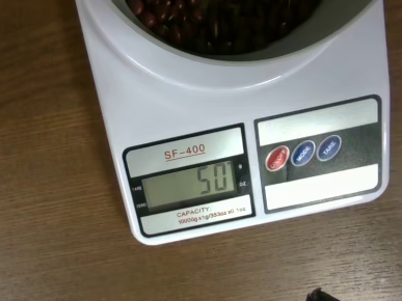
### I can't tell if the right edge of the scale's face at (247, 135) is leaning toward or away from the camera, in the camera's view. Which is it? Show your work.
Normal (right, down, forward): [0.14, 0.18, -0.97]
Result: away from the camera

